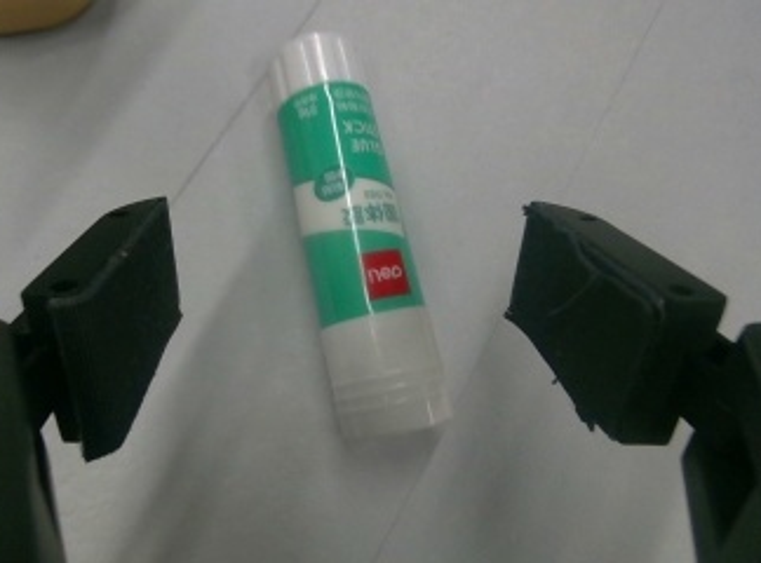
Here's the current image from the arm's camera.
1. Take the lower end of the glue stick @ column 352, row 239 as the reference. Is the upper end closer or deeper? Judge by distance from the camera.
deeper
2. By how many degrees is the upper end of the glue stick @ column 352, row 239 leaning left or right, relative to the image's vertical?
13° left
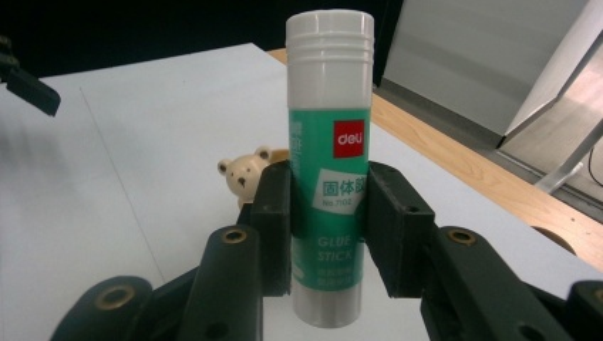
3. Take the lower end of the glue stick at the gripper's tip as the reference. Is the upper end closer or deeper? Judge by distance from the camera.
closer
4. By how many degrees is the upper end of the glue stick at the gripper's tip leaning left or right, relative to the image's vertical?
1° right
